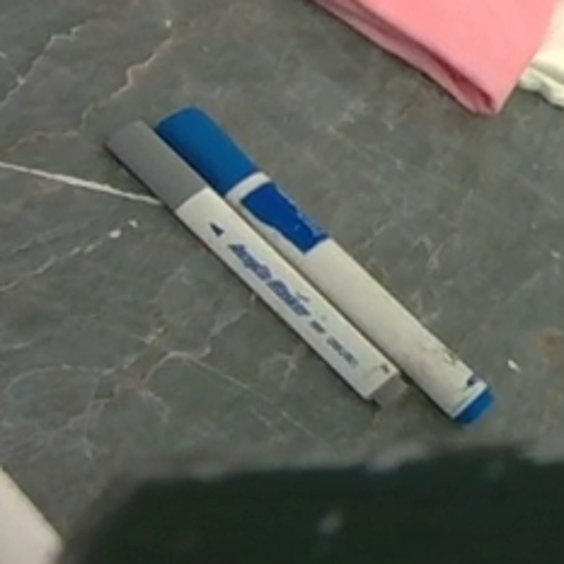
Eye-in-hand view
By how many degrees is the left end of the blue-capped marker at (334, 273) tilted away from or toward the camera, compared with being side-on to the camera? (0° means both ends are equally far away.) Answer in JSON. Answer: {"direction": "away", "degrees": 7}
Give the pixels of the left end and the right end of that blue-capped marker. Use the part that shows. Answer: (170, 117) and (483, 414)
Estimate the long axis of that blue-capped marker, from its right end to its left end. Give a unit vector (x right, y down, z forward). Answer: (-0.67, -0.73, 0.13)
